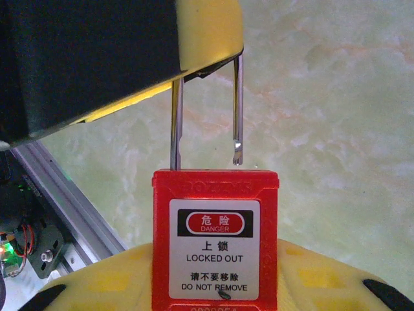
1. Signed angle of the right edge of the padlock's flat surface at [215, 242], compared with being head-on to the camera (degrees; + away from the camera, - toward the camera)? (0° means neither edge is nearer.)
0
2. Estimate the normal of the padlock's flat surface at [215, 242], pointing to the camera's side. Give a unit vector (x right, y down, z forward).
x=-0.03, y=-0.05, z=-1.00
